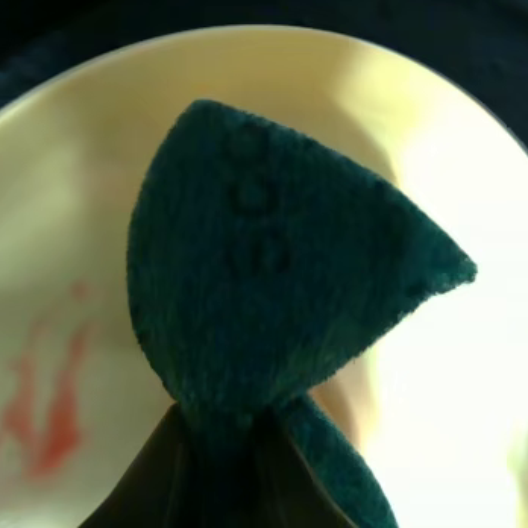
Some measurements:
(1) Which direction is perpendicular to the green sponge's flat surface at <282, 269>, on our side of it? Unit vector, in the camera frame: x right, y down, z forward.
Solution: (0.25, -0.03, -0.97)
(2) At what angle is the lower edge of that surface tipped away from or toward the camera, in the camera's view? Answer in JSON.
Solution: {"direction": "toward", "degrees": 1}
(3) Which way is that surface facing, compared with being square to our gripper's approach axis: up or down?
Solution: up
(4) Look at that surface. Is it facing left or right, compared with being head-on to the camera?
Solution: right
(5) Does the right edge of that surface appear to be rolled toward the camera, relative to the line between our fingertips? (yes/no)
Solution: no
